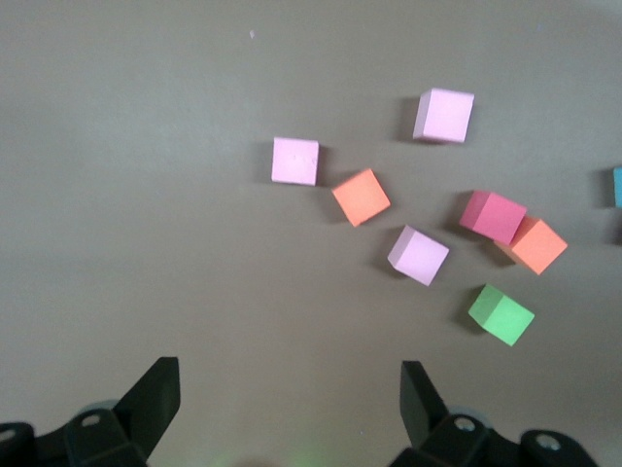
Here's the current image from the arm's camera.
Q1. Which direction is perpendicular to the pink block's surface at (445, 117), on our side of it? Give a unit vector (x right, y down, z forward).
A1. (-0.01, 0.17, -0.99)

